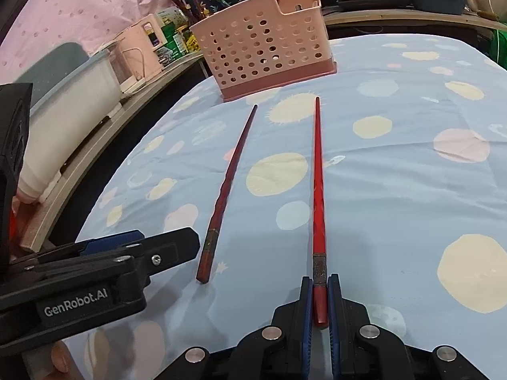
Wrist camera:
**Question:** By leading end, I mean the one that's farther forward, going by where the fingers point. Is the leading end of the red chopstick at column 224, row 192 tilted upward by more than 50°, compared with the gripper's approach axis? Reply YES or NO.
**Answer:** NO

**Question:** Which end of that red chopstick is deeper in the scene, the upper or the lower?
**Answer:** upper

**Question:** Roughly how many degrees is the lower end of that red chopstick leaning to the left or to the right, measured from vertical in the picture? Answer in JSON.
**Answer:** {"direction": "left", "degrees": 17}

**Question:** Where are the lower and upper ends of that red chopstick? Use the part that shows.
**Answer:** column 201, row 283 and column 256, row 104

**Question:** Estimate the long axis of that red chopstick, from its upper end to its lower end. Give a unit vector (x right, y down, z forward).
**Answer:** (-0.15, 0.71, -0.69)

